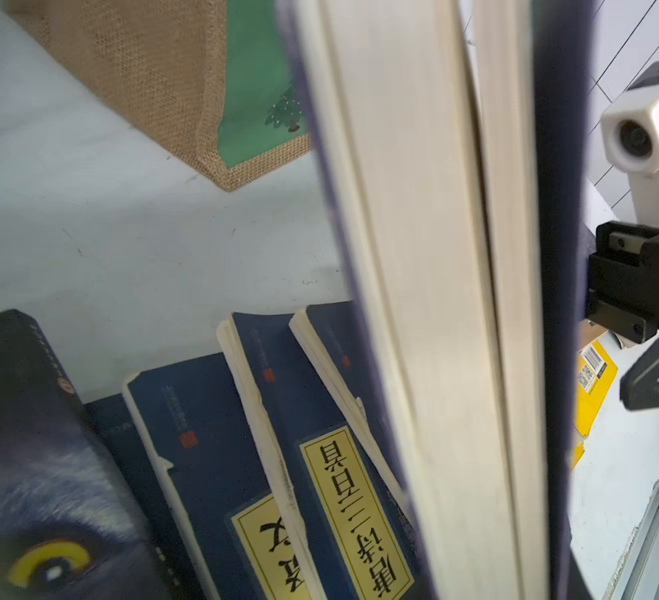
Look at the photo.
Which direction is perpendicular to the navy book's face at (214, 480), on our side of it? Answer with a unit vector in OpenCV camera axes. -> x=0.25, y=-0.52, z=-0.82
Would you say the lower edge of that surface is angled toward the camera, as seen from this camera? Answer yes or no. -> yes
